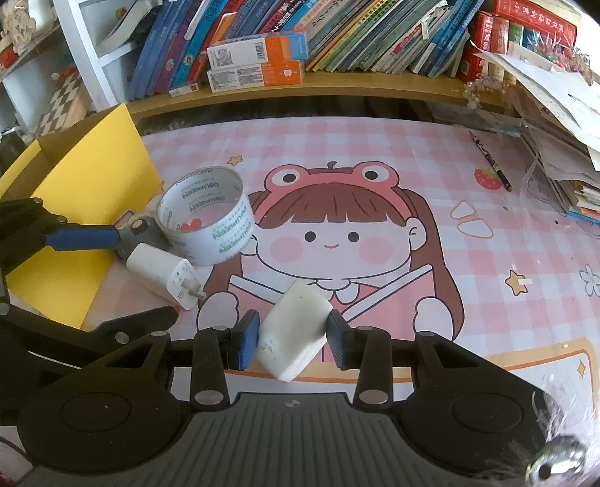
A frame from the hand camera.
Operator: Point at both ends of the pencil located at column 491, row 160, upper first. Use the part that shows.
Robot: column 469, row 131 and column 510, row 191
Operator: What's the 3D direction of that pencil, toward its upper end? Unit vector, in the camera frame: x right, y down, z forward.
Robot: (0.03, -0.79, 0.61)
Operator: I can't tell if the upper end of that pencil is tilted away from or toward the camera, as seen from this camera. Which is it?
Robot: away
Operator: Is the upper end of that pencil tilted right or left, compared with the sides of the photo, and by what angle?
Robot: left by 35°
